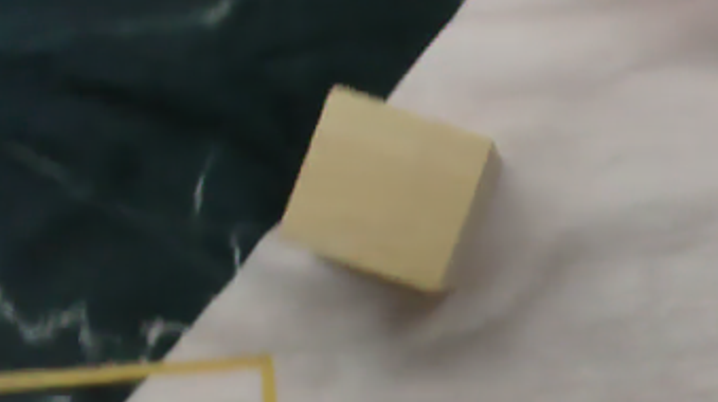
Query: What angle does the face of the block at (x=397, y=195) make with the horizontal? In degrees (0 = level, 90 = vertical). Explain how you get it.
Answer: Normal (right, down, forward): x=-0.20, y=-0.10, z=-0.97
Up: x=-0.20, y=-0.10, z=-0.97
Result: 0°
